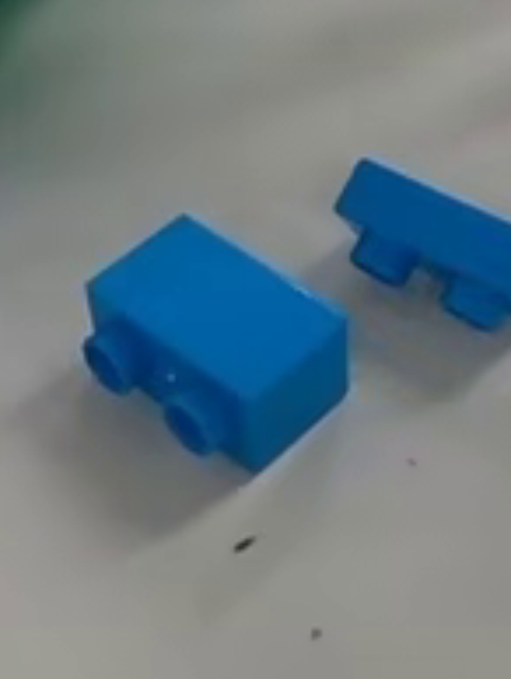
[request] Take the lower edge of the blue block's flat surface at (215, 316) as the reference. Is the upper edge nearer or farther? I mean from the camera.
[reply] Farther
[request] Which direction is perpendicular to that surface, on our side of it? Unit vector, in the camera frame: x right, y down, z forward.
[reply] (-0.03, -0.67, -0.74)
